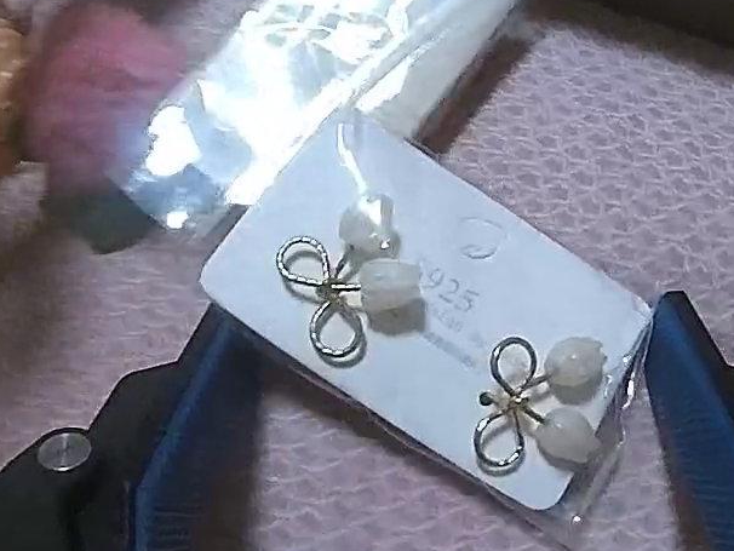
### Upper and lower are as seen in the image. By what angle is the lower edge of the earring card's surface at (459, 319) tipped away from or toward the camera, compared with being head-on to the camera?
Toward the camera by 8 deg.

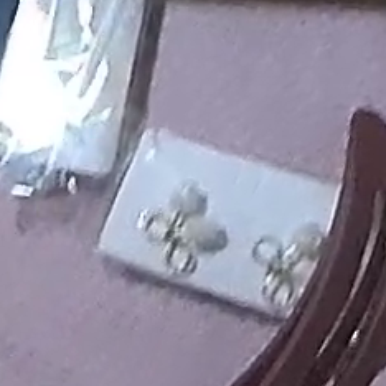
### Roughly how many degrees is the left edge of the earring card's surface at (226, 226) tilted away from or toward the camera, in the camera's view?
Away from the camera by 11 deg.

